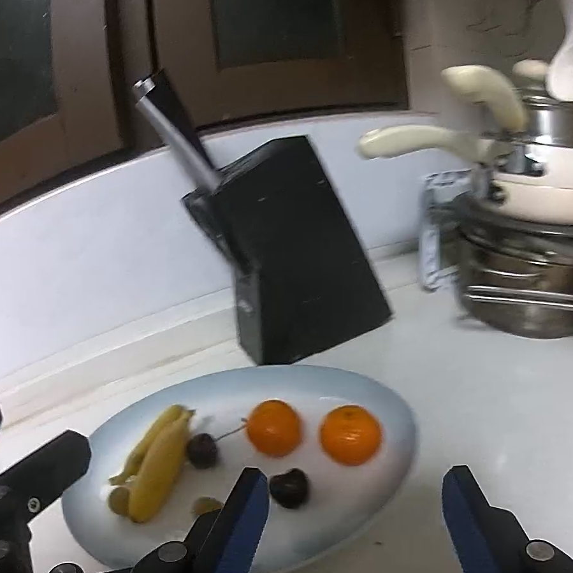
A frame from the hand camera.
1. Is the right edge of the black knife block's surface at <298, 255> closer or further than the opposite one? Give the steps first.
Normal (right, down, forward): x=0.40, y=0.30, z=-0.86
Result: further
